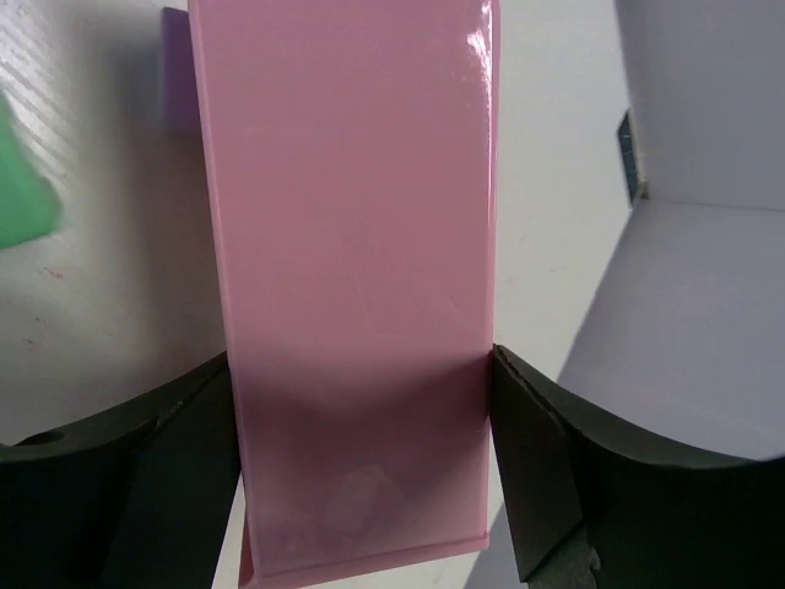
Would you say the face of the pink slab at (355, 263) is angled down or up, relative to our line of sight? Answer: Down
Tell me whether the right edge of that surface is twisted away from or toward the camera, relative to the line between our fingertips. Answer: Away
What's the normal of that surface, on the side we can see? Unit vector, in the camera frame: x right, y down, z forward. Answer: (0.20, 0.25, -0.95)
